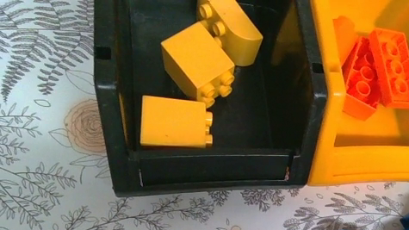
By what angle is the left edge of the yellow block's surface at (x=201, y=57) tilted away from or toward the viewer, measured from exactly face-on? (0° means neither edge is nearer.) Toward by 5 deg.
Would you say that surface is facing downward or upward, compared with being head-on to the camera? Up.
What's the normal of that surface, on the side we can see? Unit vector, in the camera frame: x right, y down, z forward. (0.06, -0.43, -0.90)
